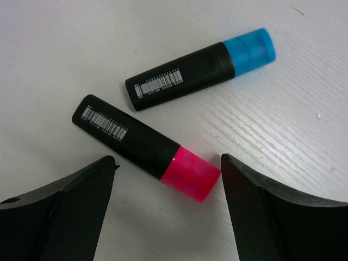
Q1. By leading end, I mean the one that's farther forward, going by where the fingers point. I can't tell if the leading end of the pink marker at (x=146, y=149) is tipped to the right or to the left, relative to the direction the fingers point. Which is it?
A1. To the left.

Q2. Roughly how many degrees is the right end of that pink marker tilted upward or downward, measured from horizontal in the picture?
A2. Downward by 32 degrees.

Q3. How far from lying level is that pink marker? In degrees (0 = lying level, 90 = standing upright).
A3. 1 degree.

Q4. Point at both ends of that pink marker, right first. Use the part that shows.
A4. (x=211, y=190) and (x=78, y=105)

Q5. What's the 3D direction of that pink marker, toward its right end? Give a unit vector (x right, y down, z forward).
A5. (0.85, 0.53, -0.04)

